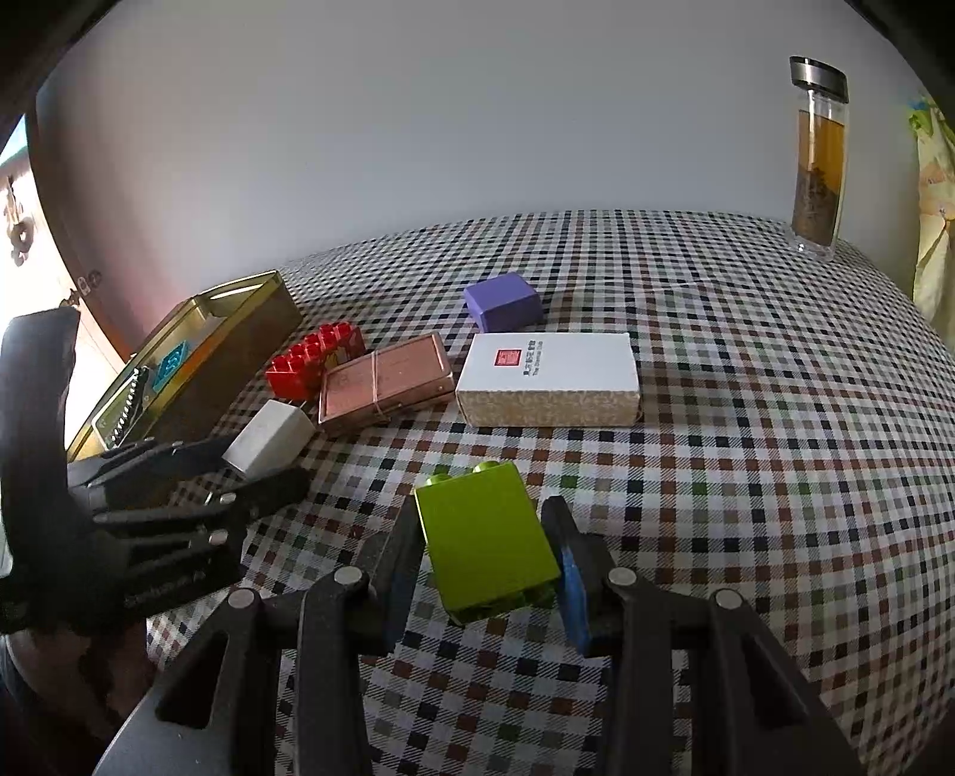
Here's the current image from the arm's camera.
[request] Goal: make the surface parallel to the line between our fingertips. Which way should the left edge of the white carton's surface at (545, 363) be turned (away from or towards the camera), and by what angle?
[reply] turn it towards the camera by 12 degrees
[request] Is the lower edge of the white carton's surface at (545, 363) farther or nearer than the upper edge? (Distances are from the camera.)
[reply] nearer
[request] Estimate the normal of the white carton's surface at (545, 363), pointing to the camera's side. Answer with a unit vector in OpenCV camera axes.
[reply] x=-0.21, y=-0.68, z=-0.70
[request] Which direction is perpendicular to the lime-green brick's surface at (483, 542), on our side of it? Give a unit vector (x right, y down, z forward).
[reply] x=-0.05, y=-0.68, z=-0.73
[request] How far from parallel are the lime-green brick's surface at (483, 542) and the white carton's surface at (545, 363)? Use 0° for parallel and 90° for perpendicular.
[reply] 10 degrees
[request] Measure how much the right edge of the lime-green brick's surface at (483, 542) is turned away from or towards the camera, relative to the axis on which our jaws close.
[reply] towards the camera by 3 degrees
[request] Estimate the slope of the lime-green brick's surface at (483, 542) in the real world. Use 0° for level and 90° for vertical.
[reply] 9 degrees
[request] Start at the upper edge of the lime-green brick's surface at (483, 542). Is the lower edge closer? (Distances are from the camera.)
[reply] yes
